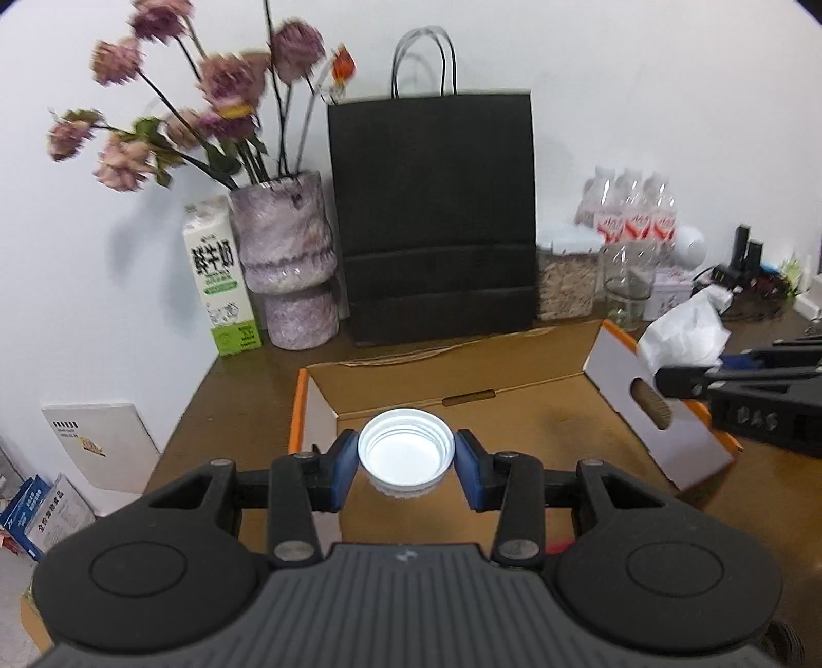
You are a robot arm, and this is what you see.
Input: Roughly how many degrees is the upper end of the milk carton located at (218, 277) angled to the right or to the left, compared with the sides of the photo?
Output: Left by 15 deg
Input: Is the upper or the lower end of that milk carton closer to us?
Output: Upper
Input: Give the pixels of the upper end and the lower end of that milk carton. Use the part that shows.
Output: (200, 200) and (242, 353)
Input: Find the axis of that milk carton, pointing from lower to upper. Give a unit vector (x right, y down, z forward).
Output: x=-0.11, y=-0.89, z=-0.45
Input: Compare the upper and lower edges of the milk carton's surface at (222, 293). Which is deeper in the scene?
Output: Lower
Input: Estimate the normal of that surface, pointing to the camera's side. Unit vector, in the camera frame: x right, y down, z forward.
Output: x=0.30, y=0.42, z=-0.86
